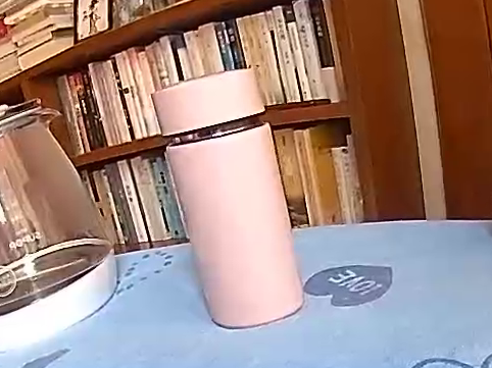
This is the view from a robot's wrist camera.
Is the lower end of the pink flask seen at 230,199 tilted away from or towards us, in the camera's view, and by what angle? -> away by 11°
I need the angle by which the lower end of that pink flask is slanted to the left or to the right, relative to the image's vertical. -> right by 11°
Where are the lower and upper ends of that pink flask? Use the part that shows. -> 255,325 and 205,75
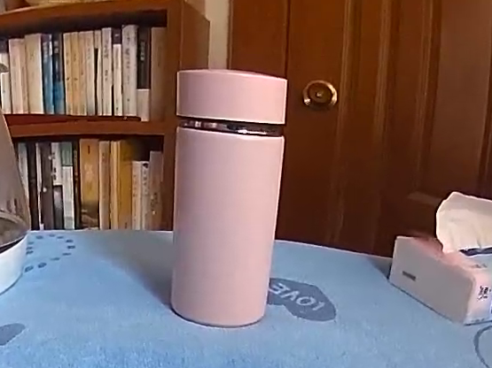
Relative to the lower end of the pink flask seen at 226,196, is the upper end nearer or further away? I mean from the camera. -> nearer
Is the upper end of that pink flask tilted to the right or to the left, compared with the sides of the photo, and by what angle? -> right by 5°
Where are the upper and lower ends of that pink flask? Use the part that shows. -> 234,70 and 214,325
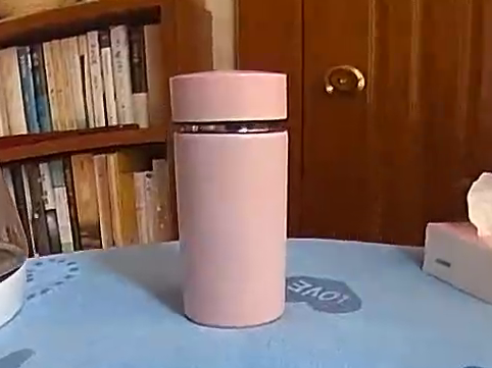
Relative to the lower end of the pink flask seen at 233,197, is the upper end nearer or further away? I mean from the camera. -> nearer
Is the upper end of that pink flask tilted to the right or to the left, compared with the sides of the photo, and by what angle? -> left by 3°
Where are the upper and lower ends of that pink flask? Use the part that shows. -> 225,71 and 239,326
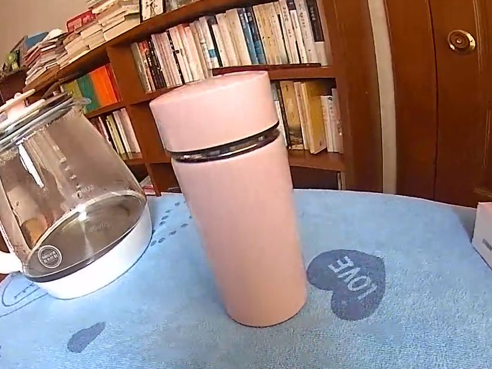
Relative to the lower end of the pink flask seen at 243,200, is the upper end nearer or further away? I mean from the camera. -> nearer
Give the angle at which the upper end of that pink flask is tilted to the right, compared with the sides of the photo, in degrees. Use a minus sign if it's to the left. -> -13
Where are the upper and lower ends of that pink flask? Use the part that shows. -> 212,77 and 272,326
